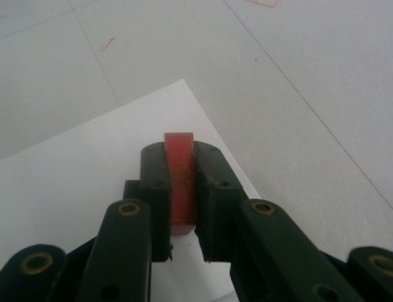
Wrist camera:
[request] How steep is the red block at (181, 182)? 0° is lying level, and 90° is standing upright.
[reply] 8°
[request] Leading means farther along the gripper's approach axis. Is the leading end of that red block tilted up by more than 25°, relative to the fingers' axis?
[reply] Yes
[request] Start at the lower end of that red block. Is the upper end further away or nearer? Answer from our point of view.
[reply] Further away
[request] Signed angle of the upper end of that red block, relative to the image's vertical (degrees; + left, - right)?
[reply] 4
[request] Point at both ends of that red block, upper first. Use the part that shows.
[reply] (178, 133) and (185, 234)
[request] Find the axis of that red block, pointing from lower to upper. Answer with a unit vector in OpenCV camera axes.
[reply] [-0.10, -0.87, 0.49]
